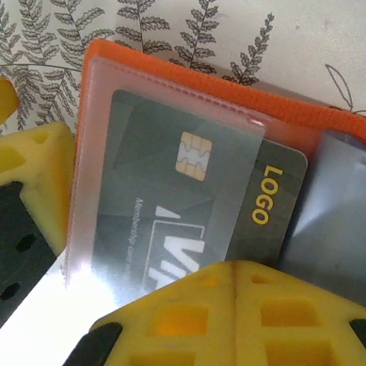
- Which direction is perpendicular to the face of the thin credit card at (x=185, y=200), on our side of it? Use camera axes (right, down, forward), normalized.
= x=-0.46, y=0.31, z=-0.83
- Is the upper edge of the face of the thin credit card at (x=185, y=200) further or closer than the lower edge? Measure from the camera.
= closer
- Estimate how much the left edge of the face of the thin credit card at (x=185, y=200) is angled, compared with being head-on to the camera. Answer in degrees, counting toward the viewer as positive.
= -29
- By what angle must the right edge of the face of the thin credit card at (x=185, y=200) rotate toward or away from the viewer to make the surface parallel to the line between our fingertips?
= turn it away from the viewer by 21 deg
